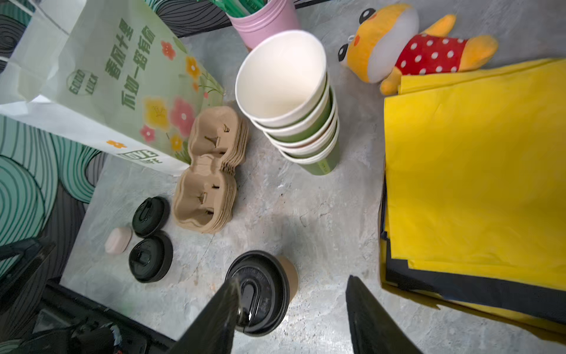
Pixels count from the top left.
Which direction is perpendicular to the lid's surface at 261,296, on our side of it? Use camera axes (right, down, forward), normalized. (-0.31, -0.28, -0.91)
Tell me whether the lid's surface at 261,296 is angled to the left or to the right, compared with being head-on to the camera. To the left.
